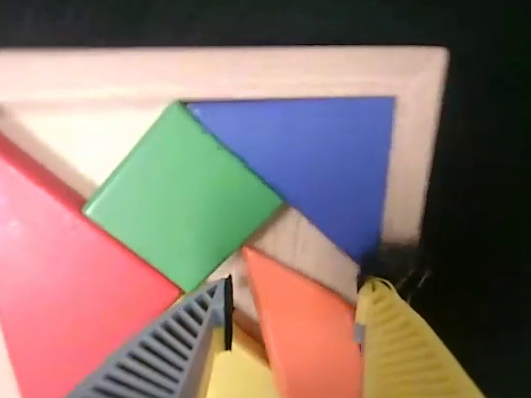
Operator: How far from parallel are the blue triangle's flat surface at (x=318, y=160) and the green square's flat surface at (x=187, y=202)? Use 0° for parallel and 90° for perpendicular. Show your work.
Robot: Normal (right, down, forward): (0.06, 0.35, -0.94)
Other normal: (0.08, 0.34, -0.94)
Result: 1 degree
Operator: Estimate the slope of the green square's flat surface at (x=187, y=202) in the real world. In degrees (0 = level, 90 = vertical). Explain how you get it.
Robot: Normal (right, down, forward): (0.08, 0.34, -0.94)
Up: (0.07, 0.33, -0.94)
Result: 1 degree
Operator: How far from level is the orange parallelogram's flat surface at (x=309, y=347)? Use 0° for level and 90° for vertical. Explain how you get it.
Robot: Normal (right, down, forward): (0.06, 0.31, -0.95)
Up: (0.07, 0.33, -0.94)
Result: 1 degree
